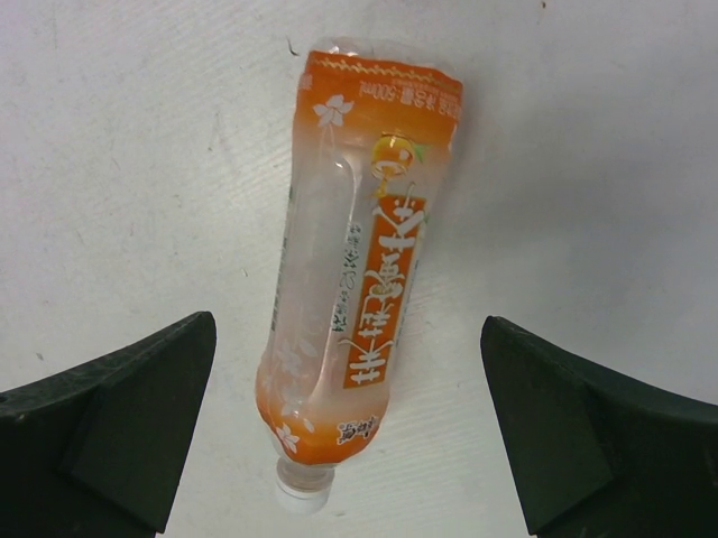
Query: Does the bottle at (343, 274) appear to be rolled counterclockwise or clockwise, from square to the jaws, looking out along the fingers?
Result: Clockwise
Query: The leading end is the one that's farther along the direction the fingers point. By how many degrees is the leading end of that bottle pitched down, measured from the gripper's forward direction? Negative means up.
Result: -58
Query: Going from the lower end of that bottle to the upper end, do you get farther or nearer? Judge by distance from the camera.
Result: Nearer
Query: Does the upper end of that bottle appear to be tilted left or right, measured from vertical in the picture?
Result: Right
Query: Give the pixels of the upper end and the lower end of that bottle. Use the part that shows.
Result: (391, 42) and (295, 512)
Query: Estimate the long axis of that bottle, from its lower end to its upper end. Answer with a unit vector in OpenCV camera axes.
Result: (0.20, -0.93, -0.30)
